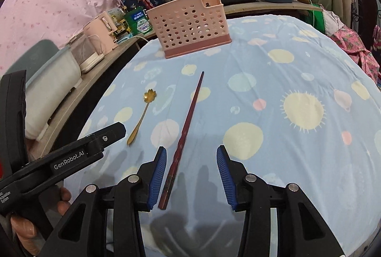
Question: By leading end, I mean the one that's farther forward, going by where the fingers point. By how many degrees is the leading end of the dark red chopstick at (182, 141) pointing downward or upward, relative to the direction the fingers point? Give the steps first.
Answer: Ends: upper (203, 71); lower (161, 209)
Axis, lower to upper (right, down, forward): (0.23, -0.80, 0.55)
Fingers: (0.00, -0.35, 0.94)
Result: 35° up.

